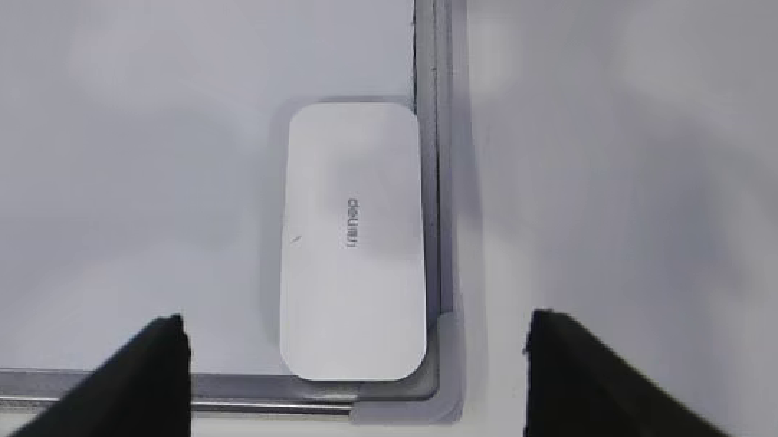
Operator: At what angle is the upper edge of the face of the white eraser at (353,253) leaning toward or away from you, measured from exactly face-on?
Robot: Away from me by 23 degrees
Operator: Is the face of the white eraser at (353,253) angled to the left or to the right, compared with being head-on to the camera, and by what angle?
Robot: To the left by 4 degrees
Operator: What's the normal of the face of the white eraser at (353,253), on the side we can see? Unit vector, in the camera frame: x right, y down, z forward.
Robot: x=-0.02, y=-0.44, z=-0.90
